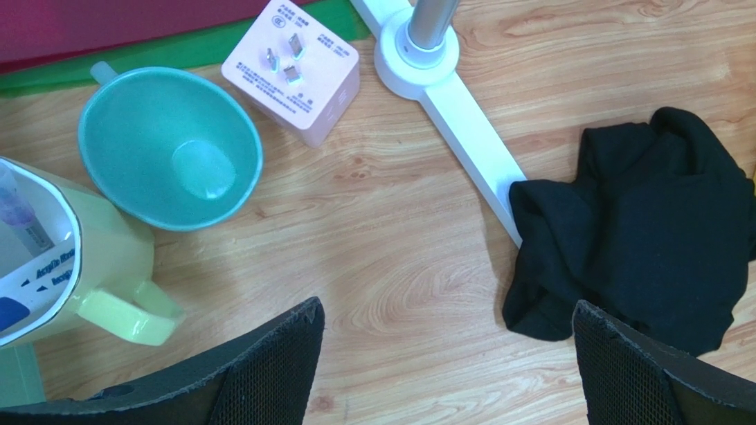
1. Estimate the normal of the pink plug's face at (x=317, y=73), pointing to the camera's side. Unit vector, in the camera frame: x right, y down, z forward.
[0.03, -0.06, -1.00]
